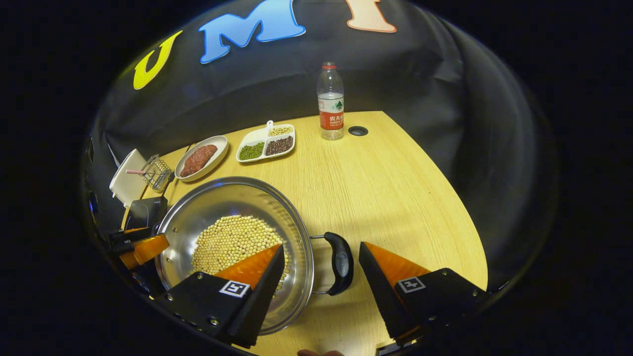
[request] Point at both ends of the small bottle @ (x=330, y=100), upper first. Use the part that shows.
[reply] (x=327, y=62) and (x=332, y=139)
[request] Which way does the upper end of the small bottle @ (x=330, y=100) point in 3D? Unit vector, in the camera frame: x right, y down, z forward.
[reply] [-0.08, -0.78, -0.62]
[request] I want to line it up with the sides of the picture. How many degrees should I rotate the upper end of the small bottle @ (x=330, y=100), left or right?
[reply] Turn it right by 4°.
